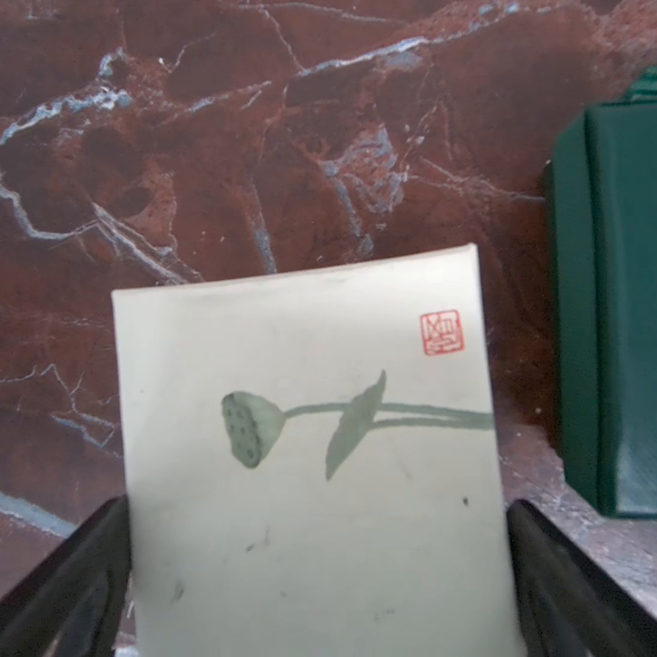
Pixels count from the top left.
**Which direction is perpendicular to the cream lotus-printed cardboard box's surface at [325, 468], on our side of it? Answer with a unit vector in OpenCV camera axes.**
x=-0.04, y=0.04, z=-1.00

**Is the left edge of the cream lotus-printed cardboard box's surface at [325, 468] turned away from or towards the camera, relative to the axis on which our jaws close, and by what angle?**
3° away from the camera

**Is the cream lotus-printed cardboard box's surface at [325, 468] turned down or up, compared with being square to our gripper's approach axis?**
up

